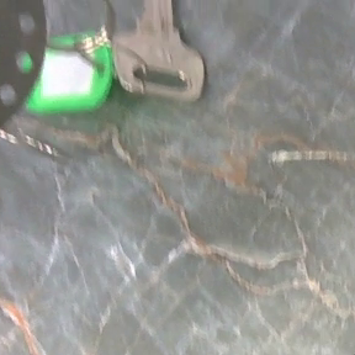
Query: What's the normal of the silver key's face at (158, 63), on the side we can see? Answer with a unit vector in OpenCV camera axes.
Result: (-0.55, -0.24, -0.80)
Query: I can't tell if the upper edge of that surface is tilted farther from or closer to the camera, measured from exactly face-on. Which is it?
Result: farther from the camera
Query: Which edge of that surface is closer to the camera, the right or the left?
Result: the right edge
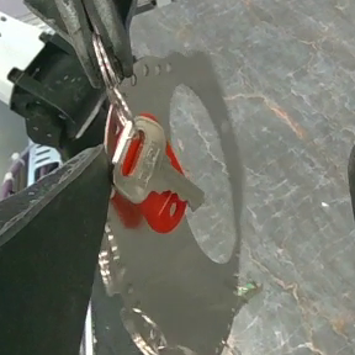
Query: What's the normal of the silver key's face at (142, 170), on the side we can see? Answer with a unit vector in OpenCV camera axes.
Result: (0.41, 0.54, -0.74)
